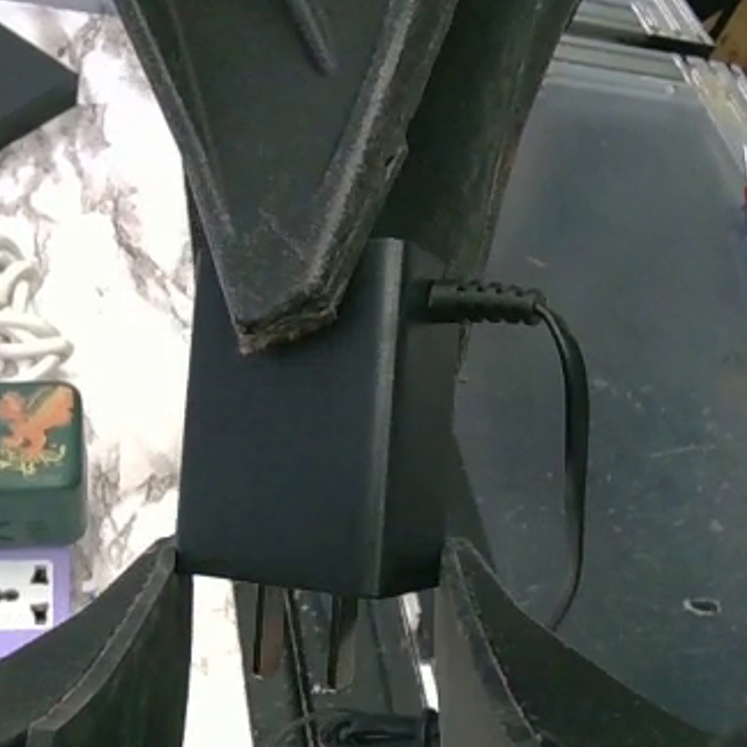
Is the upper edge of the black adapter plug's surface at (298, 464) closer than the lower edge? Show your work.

Normal (right, down, forward): [-0.32, -0.22, -0.92]
Result: nope

